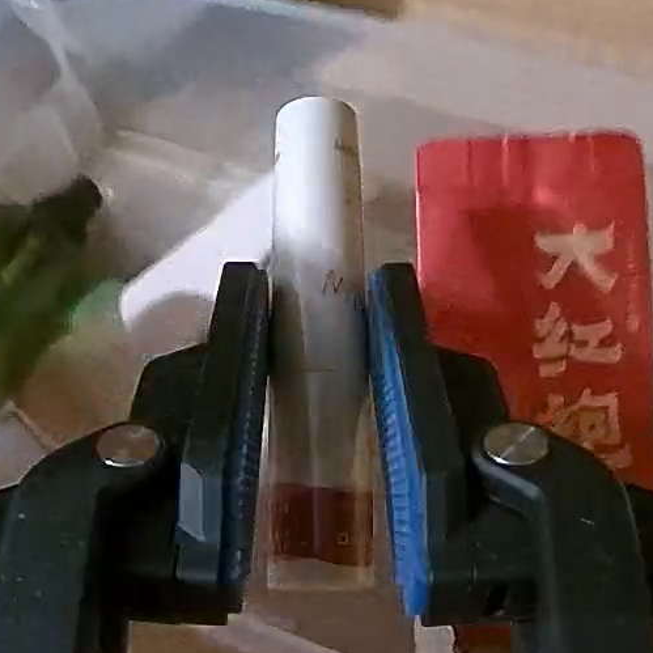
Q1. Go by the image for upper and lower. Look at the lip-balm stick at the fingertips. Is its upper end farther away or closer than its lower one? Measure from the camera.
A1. farther away

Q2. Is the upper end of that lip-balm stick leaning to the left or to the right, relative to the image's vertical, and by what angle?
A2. left by 1 degree

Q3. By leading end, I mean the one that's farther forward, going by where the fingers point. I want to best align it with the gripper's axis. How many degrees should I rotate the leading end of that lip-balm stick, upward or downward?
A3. turn it down by 38 degrees

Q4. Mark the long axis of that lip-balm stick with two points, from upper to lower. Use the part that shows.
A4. 313,97 and 326,589

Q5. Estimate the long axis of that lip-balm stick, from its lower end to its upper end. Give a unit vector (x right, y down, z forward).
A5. x=-0.03, y=-0.94, z=0.34

